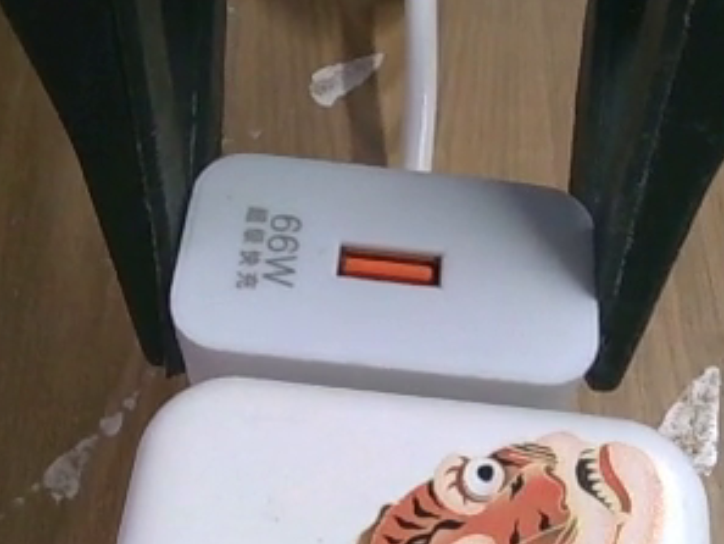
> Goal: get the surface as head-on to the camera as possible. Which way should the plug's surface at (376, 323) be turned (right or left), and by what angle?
Turn it 3 degrees left.
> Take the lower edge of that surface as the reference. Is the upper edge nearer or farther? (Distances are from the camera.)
Farther.
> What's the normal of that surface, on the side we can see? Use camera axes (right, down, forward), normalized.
x=0.03, y=-0.55, z=-0.84
